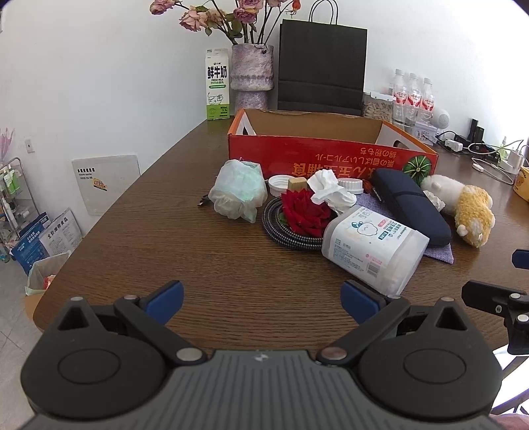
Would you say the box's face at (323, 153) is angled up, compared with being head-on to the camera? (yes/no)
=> No
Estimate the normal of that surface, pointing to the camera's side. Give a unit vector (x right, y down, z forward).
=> (0.00, 0.57, -0.82)
